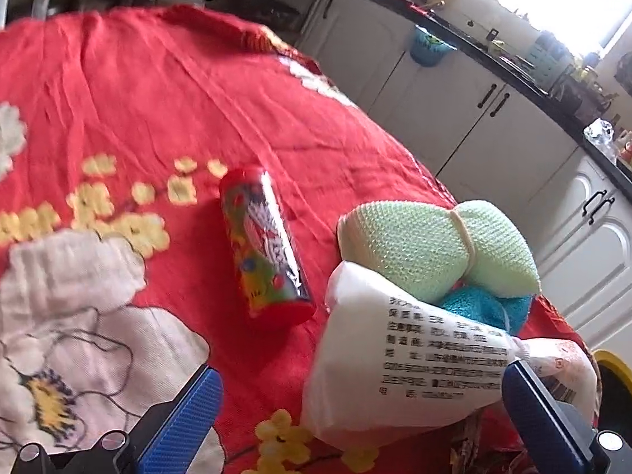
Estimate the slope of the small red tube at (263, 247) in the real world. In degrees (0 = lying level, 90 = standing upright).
1°.
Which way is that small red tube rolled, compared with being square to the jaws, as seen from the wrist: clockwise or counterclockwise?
CCW.
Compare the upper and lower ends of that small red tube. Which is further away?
Upper.
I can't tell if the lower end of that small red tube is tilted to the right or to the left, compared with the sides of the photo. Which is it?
Right.
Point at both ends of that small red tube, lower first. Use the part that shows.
(289, 327) and (240, 167)
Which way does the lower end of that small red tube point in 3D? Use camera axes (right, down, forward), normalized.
(0.32, 0.77, -0.55)
